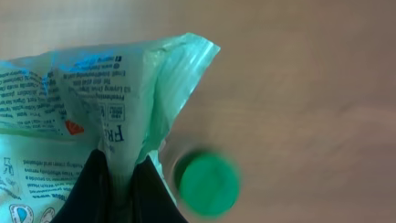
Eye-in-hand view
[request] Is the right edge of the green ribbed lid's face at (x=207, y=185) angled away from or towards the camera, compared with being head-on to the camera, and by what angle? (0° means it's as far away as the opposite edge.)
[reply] 26° away.
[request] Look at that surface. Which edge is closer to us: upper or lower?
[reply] Upper.
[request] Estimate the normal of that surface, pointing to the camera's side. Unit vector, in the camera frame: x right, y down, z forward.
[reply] x=0.40, y=0.16, z=-0.90
